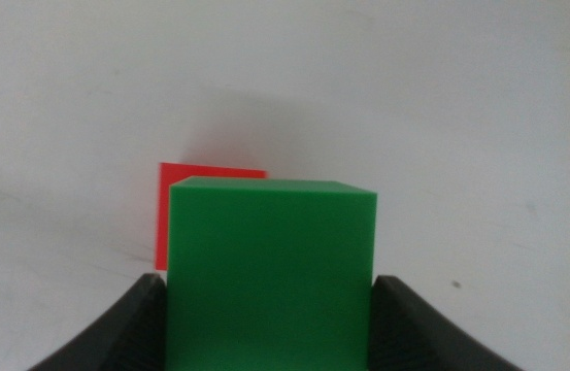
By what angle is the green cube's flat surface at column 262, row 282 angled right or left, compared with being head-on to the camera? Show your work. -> Normal (right, down, forward): (0.13, 0.04, -0.99)
Result: Right by 5°
